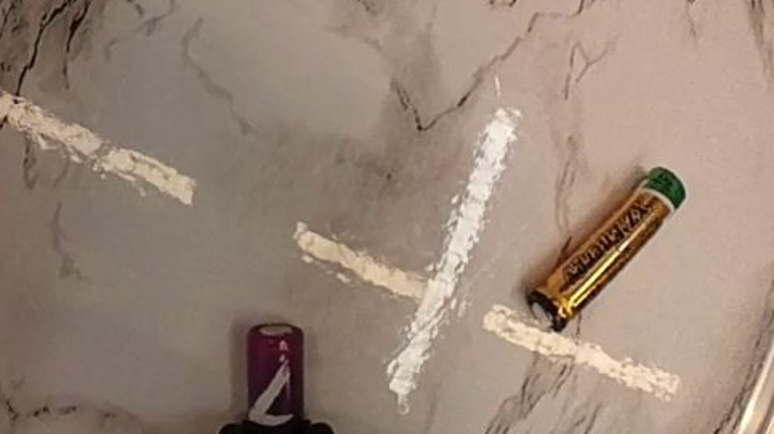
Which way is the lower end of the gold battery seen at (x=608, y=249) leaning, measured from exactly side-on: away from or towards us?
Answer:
towards us
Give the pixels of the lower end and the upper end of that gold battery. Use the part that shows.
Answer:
(x=536, y=317) and (x=676, y=176)
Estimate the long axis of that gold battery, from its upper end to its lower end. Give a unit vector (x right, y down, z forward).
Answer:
[-0.79, 0.59, -0.17]
